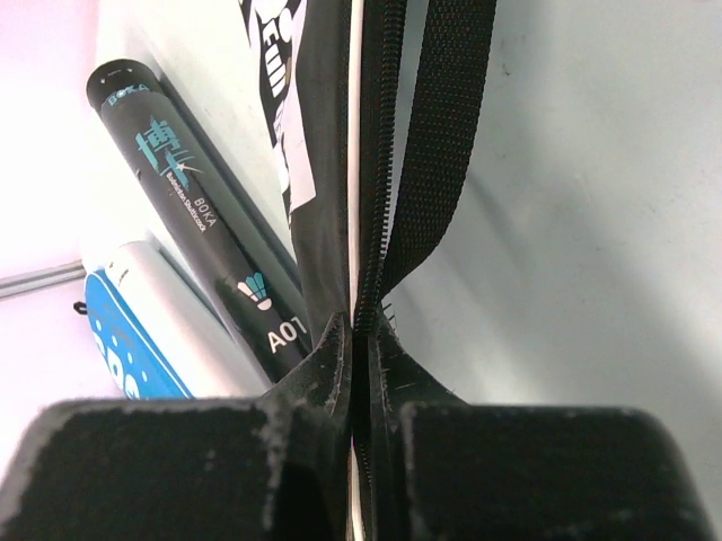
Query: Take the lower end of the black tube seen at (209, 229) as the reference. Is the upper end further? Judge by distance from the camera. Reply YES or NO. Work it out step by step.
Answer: Ends: upper (101, 66); lower (300, 365)
Axis, lower to upper (right, down, forward): x=-0.59, y=-0.76, z=0.27
Result: YES
